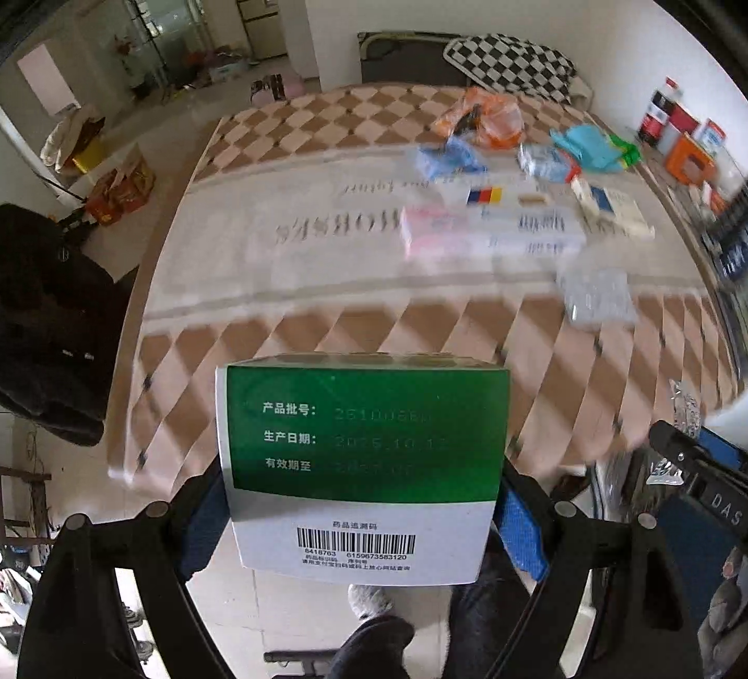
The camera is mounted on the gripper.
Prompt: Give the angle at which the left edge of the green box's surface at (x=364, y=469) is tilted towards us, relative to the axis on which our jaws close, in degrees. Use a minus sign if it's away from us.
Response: -6

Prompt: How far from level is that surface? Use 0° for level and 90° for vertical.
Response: 23 deg.

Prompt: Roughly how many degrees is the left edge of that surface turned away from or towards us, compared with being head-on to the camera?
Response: 6 deg away.

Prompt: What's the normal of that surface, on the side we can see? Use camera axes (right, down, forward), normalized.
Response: [-0.06, 0.01, -1.00]

